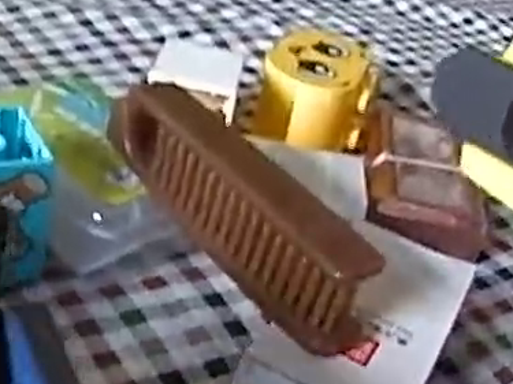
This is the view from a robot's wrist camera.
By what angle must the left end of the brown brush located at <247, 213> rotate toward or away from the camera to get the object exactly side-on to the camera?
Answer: turn it toward the camera by 36 degrees
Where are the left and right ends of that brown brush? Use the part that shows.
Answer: <123, 95> and <365, 336>
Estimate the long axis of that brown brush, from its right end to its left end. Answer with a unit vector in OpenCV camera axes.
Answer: [-0.60, -0.55, 0.57]
